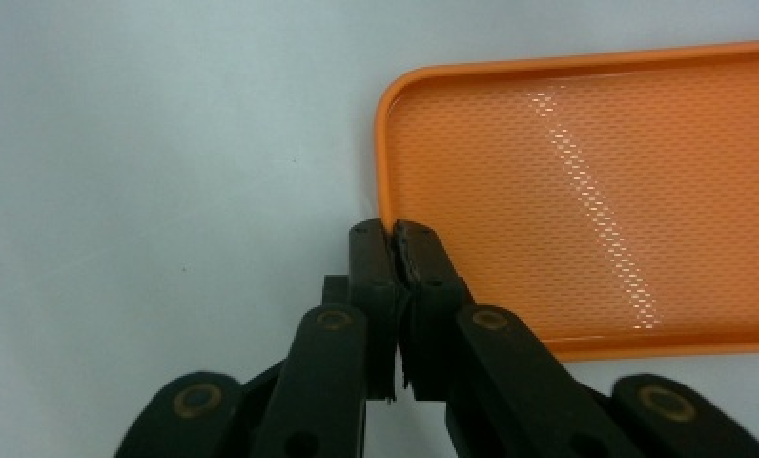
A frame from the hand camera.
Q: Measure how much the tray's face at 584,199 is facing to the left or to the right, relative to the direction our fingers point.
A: Left by 1 deg
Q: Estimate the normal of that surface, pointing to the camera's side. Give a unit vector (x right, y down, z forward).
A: [0.04, 0.05, -1.00]
